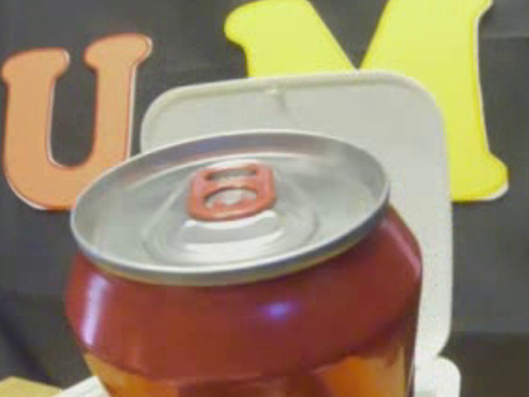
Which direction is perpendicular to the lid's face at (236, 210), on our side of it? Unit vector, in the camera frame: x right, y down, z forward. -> (-0.12, -0.81, -0.57)
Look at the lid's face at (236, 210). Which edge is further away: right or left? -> The left edge
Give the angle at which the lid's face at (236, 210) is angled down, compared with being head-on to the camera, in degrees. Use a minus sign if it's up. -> -54
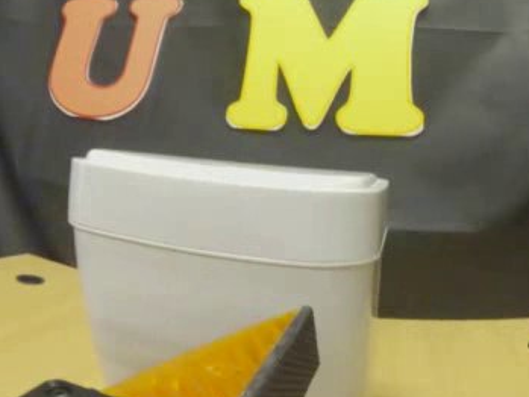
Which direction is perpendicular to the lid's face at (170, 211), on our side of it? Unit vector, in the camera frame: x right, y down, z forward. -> (-0.22, 0.10, -0.97)
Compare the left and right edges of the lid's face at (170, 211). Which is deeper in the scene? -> The left edge
